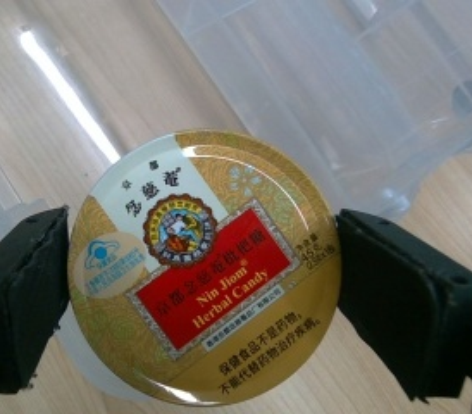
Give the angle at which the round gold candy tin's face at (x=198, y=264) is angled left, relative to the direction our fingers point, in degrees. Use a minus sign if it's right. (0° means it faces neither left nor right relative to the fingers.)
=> -2
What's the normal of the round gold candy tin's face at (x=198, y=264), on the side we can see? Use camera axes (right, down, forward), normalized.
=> [0.22, -0.03, -0.98]
